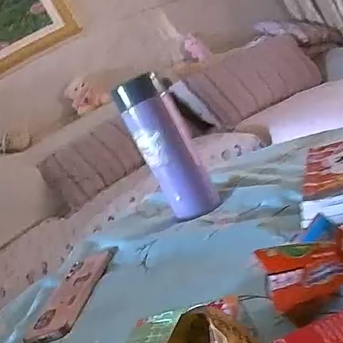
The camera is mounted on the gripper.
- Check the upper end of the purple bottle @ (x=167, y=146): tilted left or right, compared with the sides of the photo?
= Left.
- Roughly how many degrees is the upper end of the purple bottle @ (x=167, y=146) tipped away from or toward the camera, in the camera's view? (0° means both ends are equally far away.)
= 4 deg toward the camera.
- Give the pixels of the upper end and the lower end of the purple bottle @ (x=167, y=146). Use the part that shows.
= (x=132, y=78) and (x=201, y=215)
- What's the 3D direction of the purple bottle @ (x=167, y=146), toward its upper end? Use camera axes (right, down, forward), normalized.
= [-0.43, -0.89, -0.13]
